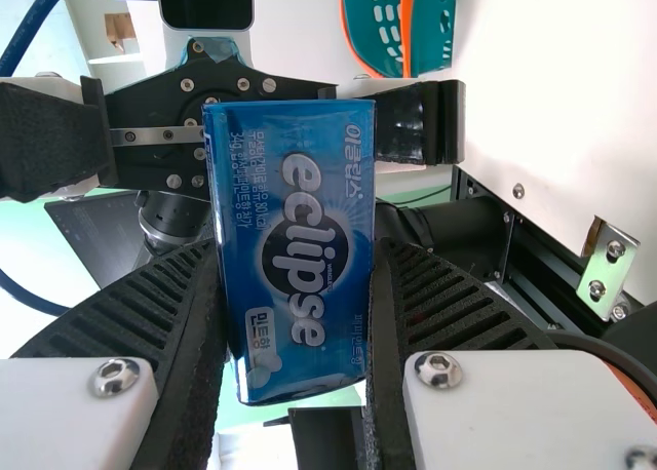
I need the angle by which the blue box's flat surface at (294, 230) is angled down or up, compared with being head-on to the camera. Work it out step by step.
Normal (right, down, forward): (0.18, 0.25, -0.95)
Result: down by 14 deg
